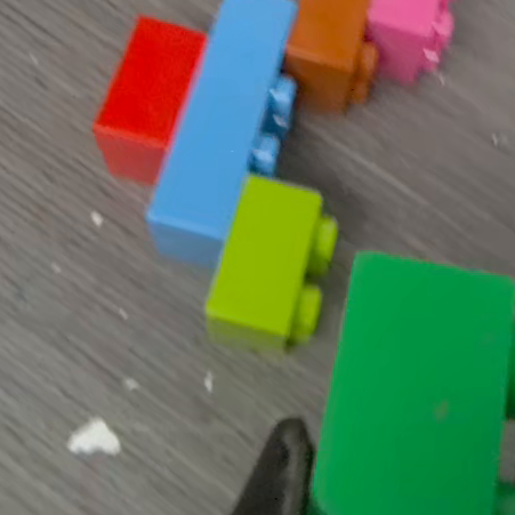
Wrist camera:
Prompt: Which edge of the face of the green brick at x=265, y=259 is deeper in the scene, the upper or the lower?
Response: upper

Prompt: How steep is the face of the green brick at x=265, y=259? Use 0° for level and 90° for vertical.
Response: 1 degree

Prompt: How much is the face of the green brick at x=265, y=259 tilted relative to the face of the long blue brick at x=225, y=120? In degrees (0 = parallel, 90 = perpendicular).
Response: 2 degrees

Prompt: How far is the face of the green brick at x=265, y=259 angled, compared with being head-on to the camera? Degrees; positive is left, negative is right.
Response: 0

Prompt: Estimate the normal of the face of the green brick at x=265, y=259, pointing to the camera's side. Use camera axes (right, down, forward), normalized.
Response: [-0.02, -0.22, -0.97]

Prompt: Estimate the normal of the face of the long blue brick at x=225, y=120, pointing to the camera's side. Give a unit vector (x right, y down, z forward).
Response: [-0.06, -0.22, -0.97]

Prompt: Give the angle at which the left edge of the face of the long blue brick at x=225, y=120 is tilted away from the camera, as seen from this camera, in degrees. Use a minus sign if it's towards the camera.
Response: 5

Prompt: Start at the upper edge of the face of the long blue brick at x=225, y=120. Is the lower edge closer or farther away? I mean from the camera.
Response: closer

